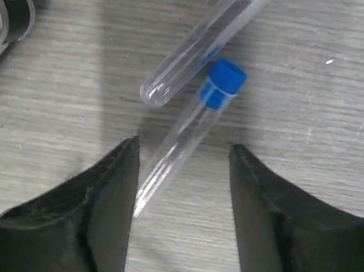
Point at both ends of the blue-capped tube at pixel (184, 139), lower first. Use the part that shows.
(130, 215) and (235, 65)
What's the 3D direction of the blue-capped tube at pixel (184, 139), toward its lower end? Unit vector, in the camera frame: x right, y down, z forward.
x=-0.50, y=0.72, z=0.48
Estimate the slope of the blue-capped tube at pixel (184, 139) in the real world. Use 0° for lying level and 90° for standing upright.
3 degrees
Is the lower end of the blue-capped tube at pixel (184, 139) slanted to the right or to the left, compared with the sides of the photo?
left
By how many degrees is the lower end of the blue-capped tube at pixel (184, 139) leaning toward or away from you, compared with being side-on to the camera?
away by 31 degrees
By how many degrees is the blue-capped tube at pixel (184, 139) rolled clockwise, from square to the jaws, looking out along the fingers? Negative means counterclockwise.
32
